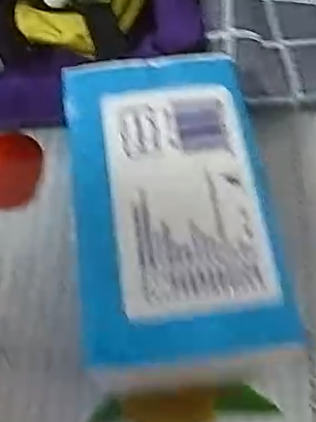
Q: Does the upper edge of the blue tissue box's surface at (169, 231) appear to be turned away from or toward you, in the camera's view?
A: Away from me
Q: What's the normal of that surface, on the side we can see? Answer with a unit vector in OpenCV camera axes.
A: x=0.03, y=-0.47, z=-0.88
